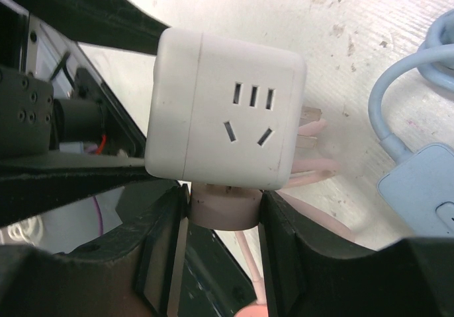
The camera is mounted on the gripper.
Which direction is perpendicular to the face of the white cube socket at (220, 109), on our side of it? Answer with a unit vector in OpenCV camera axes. (0.11, 0.13, -0.98)
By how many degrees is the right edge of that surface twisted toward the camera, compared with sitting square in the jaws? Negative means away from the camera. -6
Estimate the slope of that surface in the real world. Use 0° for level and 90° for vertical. 47 deg
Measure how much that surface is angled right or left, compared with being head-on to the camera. 5 deg right
